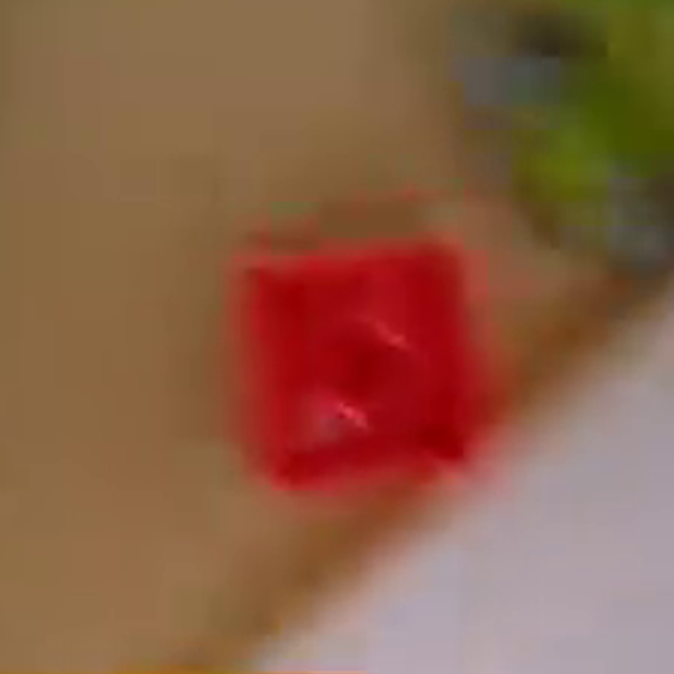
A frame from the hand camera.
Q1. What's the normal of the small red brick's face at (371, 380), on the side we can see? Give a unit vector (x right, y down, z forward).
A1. (0.12, 0.00, -0.99)

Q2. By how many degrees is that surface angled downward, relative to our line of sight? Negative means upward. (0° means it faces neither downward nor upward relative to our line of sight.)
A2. 2

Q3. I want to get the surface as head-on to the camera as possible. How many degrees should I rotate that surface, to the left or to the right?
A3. turn it 9° left

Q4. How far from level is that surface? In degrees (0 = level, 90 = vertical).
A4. 4°

